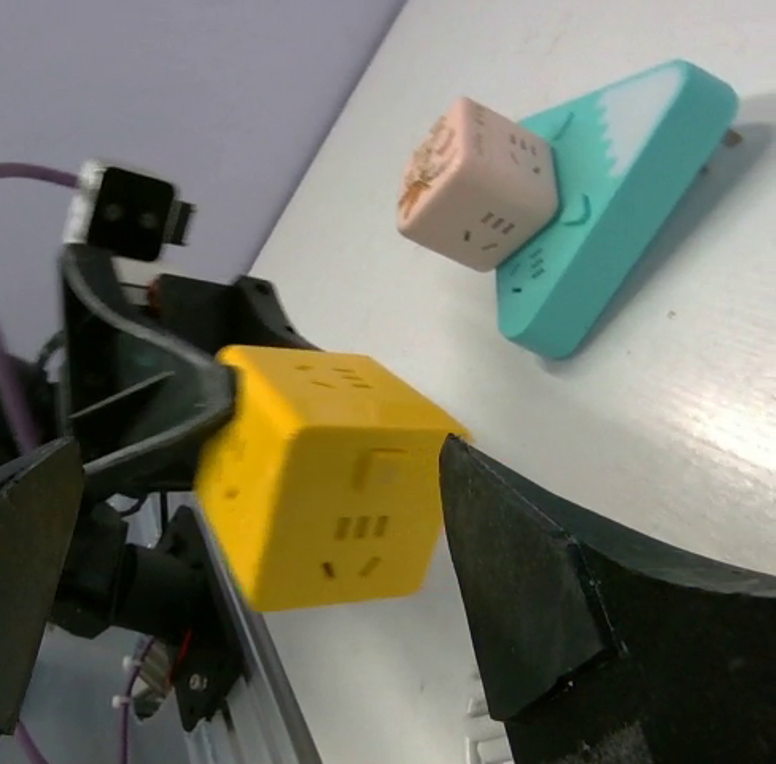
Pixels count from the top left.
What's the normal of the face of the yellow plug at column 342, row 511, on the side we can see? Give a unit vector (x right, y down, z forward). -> [0.46, 0.36, -0.81]
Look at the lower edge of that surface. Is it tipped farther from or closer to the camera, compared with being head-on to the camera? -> farther
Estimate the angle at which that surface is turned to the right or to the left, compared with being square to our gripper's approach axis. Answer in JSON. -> {"direction": "right", "degrees": 21}
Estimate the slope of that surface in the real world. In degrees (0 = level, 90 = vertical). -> 90 degrees
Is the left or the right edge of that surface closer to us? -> left
